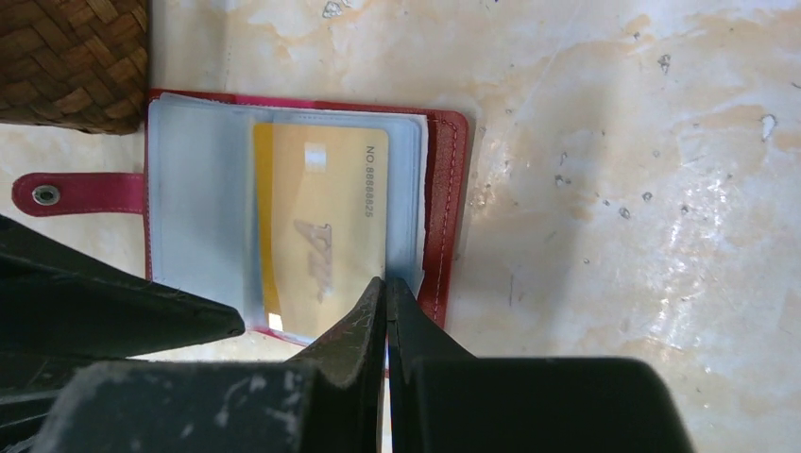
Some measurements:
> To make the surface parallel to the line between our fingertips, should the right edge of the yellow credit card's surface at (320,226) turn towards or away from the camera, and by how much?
Turn it away from the camera by 24°
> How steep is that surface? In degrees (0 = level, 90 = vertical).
3°
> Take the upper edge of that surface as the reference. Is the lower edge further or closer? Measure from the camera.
Further
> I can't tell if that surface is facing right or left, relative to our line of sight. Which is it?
Left
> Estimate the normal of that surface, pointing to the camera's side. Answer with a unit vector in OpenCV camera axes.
(-0.40, 0.21, -0.89)
